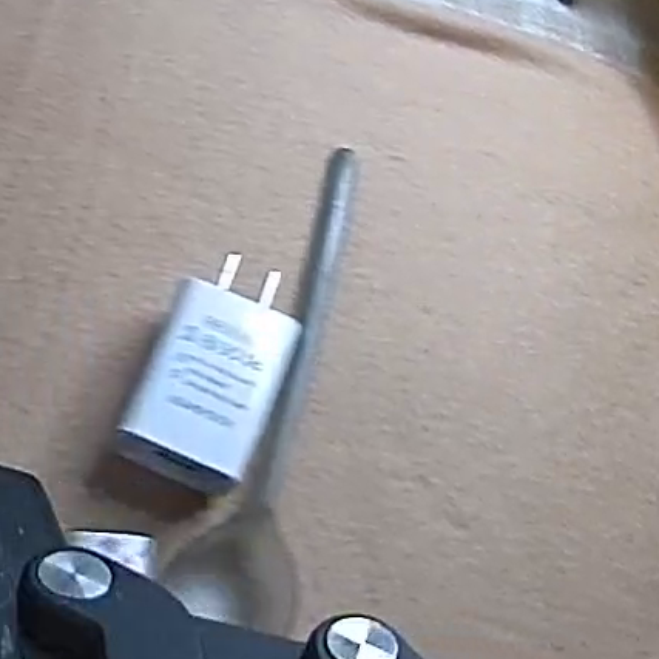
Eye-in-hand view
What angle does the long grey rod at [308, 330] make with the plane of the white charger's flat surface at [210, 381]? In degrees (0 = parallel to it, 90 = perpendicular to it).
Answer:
2°
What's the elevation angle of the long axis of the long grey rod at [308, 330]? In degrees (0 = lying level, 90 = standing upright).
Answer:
1°
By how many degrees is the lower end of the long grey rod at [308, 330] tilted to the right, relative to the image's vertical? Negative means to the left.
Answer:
-14
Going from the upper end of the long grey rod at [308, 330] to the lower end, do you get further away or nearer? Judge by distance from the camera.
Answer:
Nearer
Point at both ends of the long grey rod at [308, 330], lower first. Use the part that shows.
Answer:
[257, 509] and [345, 148]
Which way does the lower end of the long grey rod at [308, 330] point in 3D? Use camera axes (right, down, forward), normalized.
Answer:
[-0.19, 0.86, -0.48]
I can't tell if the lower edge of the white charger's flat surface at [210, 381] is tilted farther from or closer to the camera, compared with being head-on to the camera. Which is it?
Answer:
Closer
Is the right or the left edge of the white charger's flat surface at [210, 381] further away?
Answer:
Right
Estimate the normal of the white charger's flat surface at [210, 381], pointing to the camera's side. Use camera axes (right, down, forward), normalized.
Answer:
[0.33, -0.37, -0.87]
